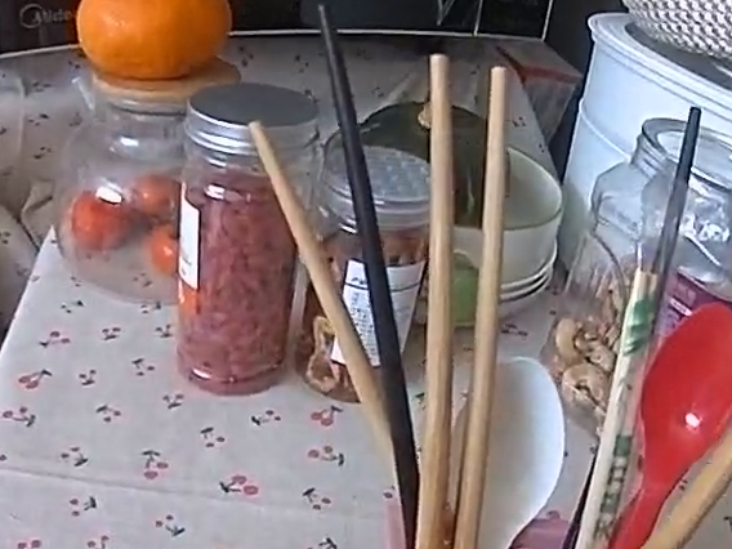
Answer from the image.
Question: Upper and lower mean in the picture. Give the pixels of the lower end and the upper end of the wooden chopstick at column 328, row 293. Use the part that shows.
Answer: column 397, row 467 and column 254, row 121

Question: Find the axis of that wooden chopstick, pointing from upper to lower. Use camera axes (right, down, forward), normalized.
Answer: [0.37, 0.92, 0.11]

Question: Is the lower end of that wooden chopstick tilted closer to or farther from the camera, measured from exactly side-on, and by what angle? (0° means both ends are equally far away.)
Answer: farther by 7 deg

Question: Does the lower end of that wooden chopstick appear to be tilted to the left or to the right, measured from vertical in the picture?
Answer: right

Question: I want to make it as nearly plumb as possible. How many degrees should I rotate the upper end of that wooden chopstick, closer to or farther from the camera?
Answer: turn it closer to the camera by 24 deg

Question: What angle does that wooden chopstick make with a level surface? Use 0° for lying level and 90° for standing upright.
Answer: 52 deg

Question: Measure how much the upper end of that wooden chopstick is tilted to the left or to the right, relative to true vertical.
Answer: left by 33 deg

